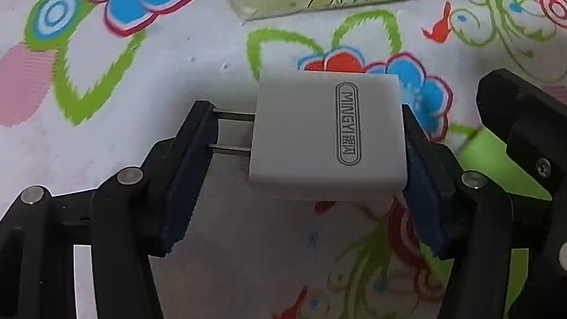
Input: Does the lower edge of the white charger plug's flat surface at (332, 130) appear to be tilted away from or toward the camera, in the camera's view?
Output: toward
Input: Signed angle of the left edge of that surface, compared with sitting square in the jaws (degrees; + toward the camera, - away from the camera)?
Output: 0
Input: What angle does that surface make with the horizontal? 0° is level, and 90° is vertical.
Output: 3°
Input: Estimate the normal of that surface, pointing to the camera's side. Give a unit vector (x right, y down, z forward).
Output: x=-0.02, y=-0.26, z=-0.97
